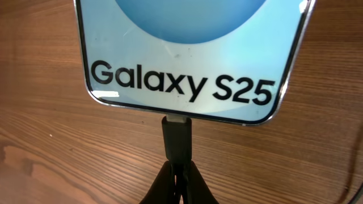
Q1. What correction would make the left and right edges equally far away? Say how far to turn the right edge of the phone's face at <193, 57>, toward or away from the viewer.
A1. turn it 7 deg away from the viewer

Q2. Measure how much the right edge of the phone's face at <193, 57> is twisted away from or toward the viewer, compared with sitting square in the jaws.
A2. 10 deg toward the viewer

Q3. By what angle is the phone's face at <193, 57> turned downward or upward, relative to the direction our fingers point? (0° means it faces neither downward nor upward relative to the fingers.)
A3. 4 deg upward

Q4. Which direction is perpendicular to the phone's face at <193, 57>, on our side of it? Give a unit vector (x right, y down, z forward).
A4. x=-0.18, y=0.35, z=-0.92

